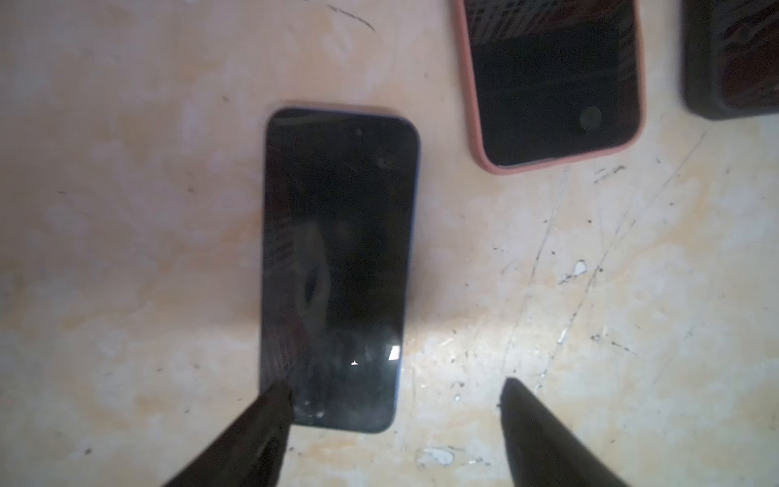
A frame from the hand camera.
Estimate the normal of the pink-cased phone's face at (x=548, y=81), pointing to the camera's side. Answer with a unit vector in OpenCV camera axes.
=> (-0.04, 0.14, -0.99)
